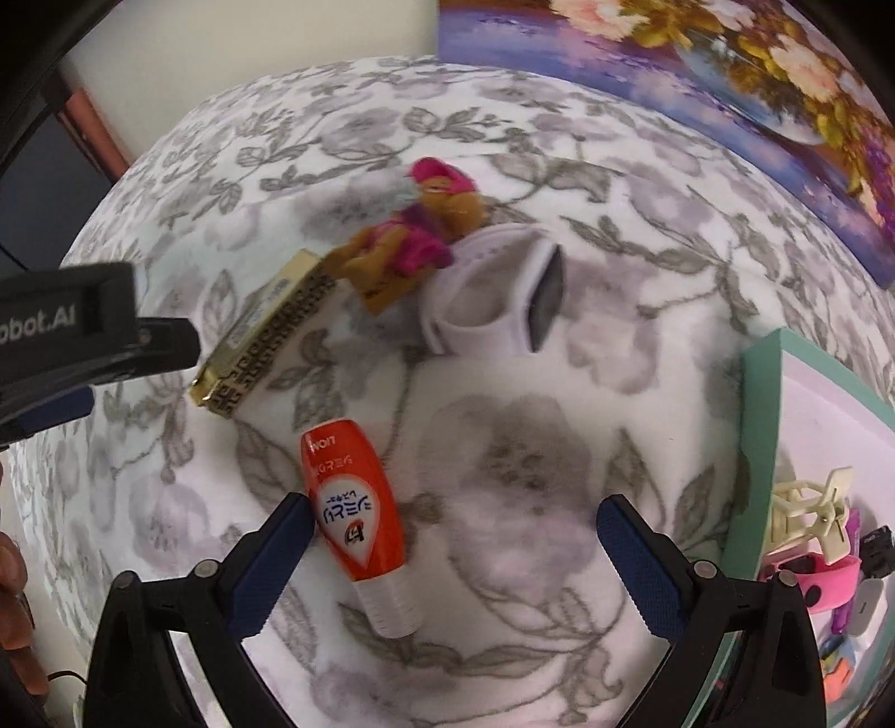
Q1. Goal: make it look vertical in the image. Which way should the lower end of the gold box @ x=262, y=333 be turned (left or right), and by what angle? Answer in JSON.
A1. {"turn": "right", "degrees": 39}

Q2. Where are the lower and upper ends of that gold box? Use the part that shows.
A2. x=204, y=411 and x=327, y=261

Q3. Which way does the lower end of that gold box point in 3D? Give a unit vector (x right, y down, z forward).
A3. x=-0.60, y=0.75, z=-0.27

